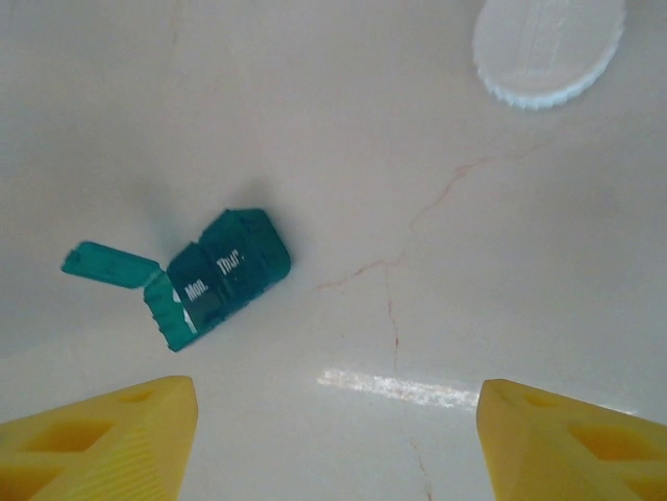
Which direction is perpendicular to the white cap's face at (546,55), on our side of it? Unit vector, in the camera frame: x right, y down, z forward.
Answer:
(-0.50, 0.10, -0.86)
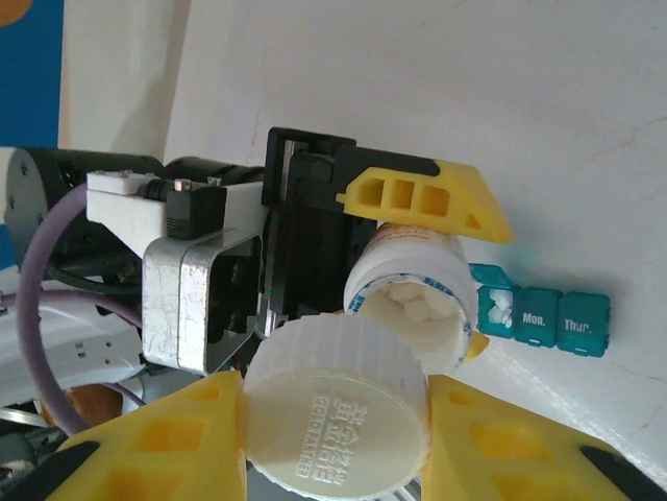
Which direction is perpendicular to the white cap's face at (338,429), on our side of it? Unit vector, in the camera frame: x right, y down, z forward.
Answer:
(-0.11, 0.38, -0.92)
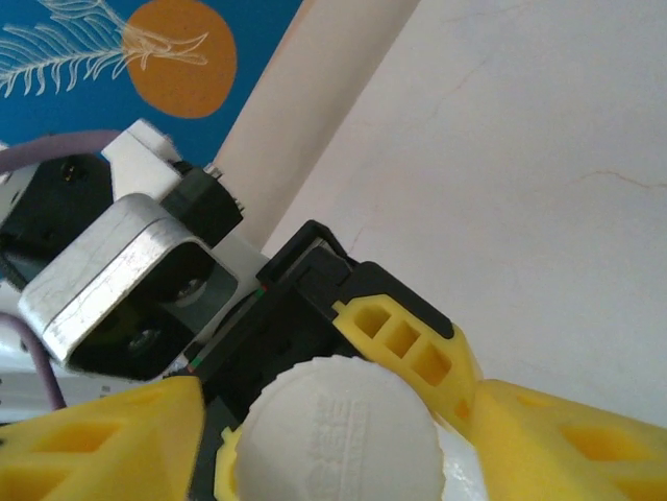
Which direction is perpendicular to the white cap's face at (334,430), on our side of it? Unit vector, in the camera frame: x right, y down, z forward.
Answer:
(-0.12, -0.45, -0.88)
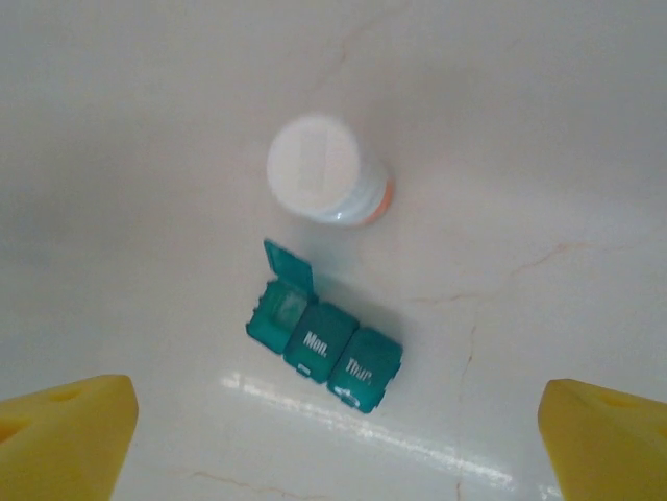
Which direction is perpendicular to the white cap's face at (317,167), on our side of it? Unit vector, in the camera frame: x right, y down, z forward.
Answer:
(-0.31, -0.01, -0.95)
